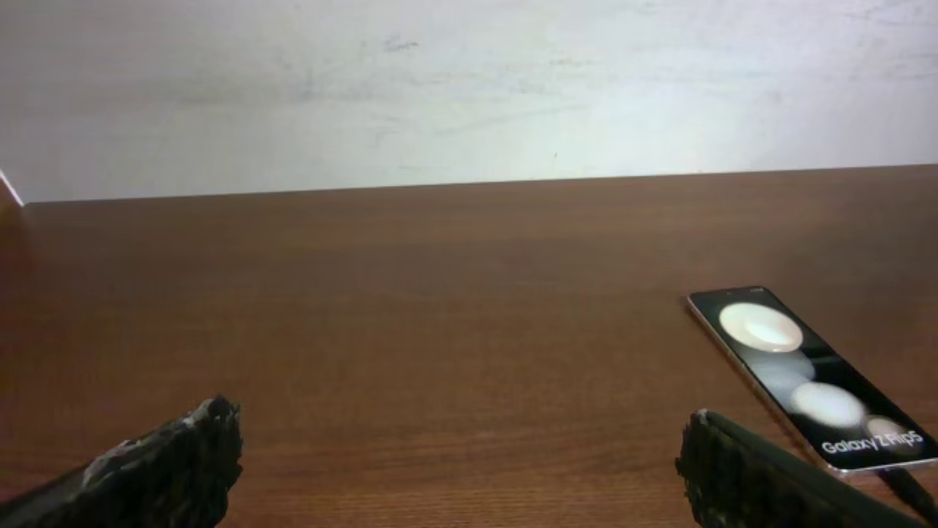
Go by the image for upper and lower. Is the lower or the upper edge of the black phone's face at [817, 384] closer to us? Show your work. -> Normal (right, down, forward): [-0.05, -0.84, -0.54]
Result: the lower edge
